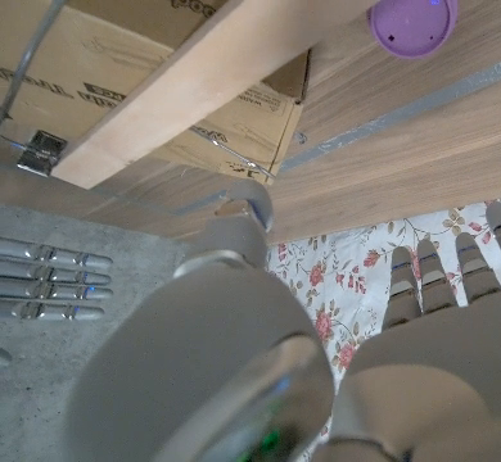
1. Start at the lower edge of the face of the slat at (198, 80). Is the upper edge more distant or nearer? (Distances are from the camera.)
nearer
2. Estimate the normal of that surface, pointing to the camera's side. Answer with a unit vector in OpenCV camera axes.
[-0.26, 0.92, -0.30]
